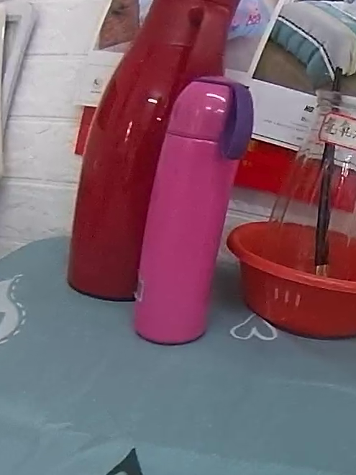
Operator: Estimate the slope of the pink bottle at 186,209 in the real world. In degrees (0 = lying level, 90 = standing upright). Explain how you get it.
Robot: Ends: upper 222,78; lower 166,343
Axis, lower to upper (right, down, forward): x=0.13, y=-0.94, z=-0.31
Up: x=0.12, y=-0.95, z=-0.29
Result: 89°
